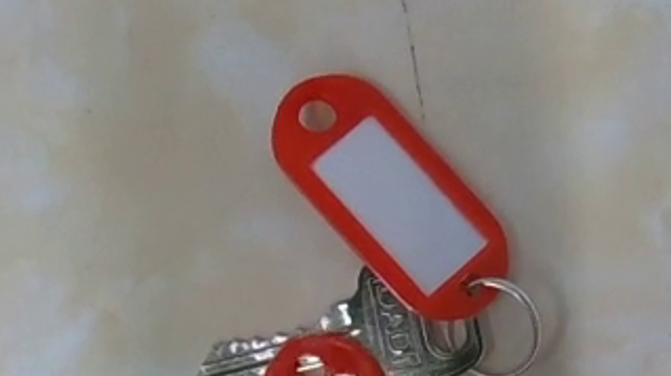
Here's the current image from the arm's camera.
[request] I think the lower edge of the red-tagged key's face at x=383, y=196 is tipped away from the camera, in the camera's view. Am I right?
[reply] No.
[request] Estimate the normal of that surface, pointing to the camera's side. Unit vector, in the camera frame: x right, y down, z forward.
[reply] [-0.08, -0.30, -0.95]
